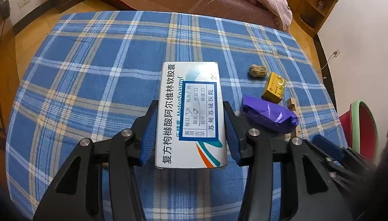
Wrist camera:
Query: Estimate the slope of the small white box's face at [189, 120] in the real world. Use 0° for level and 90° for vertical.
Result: 9°
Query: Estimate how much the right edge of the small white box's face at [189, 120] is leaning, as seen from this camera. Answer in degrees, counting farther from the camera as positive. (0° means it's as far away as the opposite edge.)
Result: 2
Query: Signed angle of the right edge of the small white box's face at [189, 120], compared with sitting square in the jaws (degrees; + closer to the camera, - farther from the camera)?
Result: -2
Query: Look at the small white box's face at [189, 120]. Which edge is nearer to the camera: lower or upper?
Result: lower
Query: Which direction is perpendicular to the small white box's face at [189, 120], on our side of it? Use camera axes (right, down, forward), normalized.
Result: x=0.06, y=-0.32, z=-0.94
